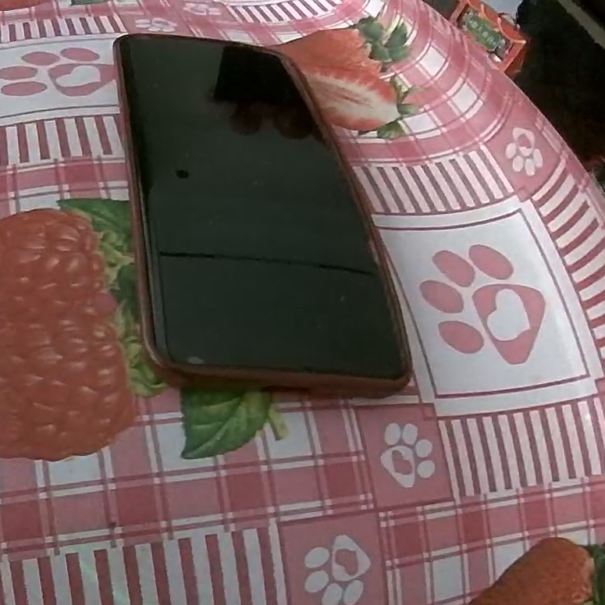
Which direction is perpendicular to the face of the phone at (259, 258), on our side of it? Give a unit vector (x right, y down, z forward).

(0.40, -0.49, -0.78)

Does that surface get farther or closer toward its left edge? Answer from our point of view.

closer

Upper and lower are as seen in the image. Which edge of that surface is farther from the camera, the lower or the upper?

upper

